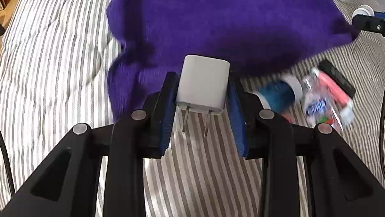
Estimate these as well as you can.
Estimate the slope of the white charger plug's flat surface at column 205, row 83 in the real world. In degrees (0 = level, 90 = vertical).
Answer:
10 deg
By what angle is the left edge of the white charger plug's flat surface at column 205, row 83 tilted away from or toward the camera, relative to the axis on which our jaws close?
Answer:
Toward by 1 deg
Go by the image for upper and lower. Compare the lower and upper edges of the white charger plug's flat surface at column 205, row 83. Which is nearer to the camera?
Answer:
Lower
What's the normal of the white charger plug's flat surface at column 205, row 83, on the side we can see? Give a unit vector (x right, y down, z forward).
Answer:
[-0.02, -0.08, -1.00]
